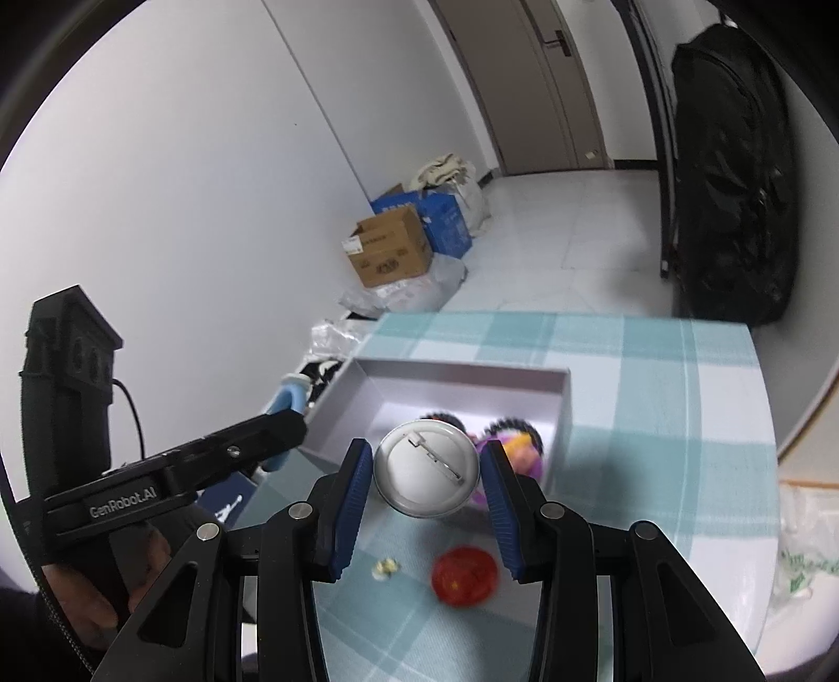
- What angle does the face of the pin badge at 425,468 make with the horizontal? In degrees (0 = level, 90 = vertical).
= 26°
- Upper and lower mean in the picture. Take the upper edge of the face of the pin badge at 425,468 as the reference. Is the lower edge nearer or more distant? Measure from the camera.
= nearer
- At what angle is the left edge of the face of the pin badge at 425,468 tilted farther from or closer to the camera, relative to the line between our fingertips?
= farther from the camera by 1°
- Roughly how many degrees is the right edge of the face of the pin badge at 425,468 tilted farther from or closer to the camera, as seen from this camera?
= closer to the camera by 2°
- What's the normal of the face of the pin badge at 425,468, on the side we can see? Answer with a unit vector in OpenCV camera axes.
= x=-0.04, y=-0.57, z=-0.82
